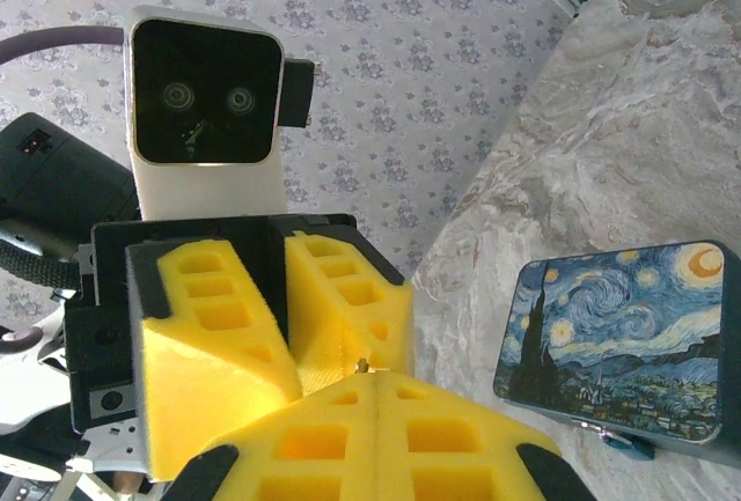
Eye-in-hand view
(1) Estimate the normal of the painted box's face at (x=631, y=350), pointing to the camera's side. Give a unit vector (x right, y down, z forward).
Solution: (-0.81, -0.43, -0.40)
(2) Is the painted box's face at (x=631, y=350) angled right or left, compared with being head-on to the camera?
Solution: Left.
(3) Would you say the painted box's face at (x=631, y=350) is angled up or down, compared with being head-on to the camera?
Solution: Up.
